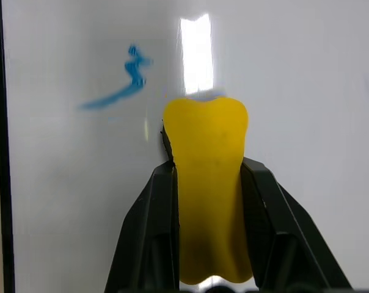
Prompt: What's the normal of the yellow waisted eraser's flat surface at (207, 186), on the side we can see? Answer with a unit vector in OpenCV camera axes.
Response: x=0.01, y=-0.17, z=-0.99

